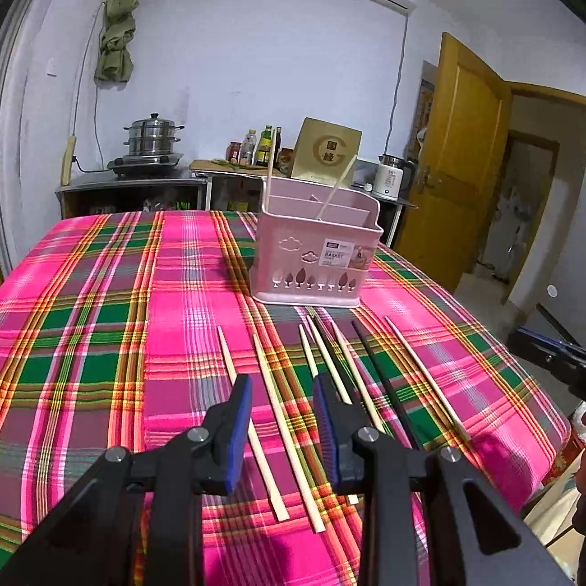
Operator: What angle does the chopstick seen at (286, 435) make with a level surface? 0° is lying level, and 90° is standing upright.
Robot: 0°
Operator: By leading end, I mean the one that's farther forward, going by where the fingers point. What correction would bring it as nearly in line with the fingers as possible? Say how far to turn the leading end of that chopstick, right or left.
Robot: Turn it right by 16°
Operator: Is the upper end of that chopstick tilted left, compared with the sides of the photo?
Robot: Yes
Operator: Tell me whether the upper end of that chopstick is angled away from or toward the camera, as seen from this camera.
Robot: Away
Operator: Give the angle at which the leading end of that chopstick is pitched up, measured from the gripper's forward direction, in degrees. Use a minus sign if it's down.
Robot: 22
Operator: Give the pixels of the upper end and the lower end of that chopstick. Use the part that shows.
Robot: (254, 334) and (320, 532)
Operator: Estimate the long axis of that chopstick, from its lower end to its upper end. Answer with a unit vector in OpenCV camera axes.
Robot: x=-0.30, y=-0.54, z=0.79
